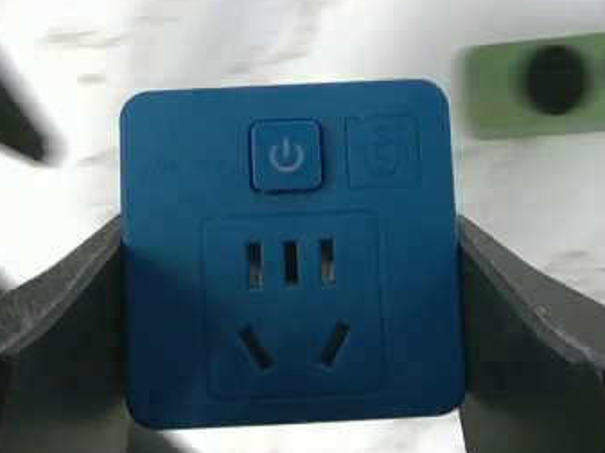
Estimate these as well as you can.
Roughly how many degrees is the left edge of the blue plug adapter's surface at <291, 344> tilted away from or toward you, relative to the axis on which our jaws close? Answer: 0°
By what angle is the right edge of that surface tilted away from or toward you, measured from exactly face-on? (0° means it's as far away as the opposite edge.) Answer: toward by 1°
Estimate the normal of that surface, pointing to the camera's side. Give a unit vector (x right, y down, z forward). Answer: [0.00, 0.05, -1.00]
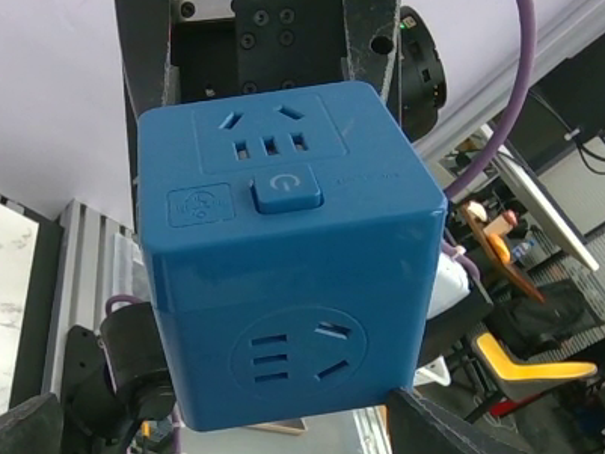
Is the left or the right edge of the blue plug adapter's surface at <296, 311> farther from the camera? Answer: right
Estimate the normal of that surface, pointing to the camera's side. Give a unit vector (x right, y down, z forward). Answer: [0.18, 0.58, -0.80]
